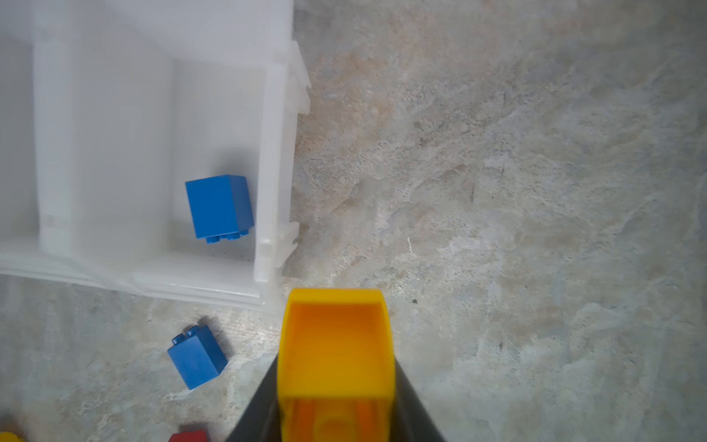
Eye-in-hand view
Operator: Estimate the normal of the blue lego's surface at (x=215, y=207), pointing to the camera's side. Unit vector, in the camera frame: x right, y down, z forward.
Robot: x=0.02, y=0.12, z=-0.99
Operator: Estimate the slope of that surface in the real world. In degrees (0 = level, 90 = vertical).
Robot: 1°
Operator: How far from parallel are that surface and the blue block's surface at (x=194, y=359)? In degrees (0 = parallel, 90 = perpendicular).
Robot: 1°
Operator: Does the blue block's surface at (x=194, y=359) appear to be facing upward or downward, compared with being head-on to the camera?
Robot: downward
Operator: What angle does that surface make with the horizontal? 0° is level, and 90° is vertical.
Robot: 1°
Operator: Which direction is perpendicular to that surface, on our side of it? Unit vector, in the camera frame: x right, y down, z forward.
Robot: x=0.00, y=0.11, z=-0.99
